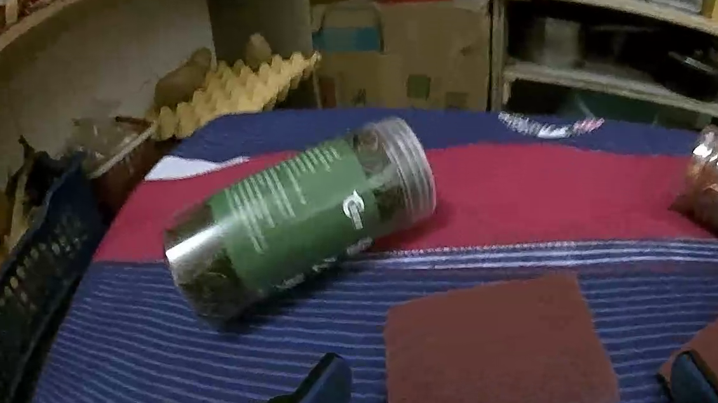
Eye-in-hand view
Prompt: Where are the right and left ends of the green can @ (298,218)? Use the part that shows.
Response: (427,158) and (177,287)

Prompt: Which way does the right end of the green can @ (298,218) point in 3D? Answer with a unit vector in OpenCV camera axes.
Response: (0.88, -0.41, 0.25)

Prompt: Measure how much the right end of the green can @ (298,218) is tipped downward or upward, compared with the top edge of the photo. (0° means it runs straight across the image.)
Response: upward by 27 degrees

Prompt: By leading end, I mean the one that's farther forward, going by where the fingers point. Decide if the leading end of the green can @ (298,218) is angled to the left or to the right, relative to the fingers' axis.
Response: to the right

